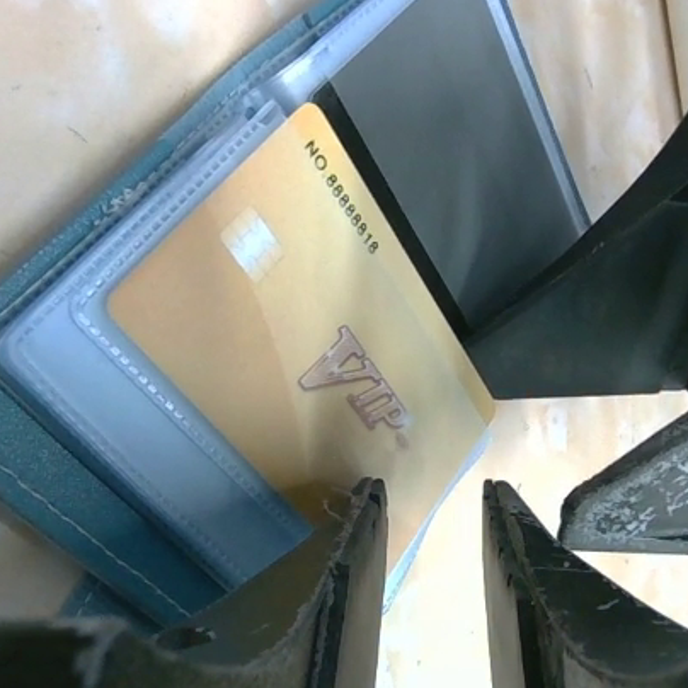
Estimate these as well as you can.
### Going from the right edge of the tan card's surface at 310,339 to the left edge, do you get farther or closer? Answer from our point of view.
closer

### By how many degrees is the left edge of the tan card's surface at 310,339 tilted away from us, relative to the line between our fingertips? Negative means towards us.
-48

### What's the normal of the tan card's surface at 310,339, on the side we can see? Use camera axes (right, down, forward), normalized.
x=0.66, y=0.05, z=-0.75

